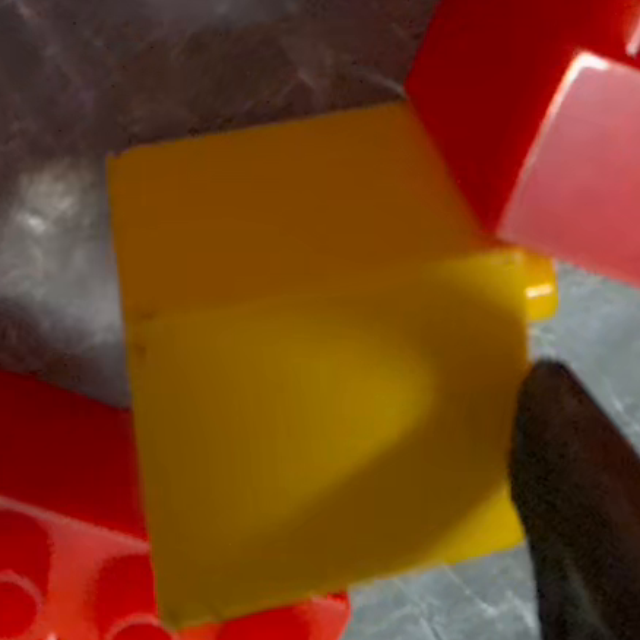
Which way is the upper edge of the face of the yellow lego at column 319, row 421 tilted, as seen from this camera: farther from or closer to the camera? Closer.
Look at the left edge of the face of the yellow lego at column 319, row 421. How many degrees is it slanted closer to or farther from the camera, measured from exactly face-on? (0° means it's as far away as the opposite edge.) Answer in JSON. {"direction": "closer", "degrees": 11}
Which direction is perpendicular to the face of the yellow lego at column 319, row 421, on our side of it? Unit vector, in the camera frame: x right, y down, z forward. x=0.16, y=0.47, z=-0.87
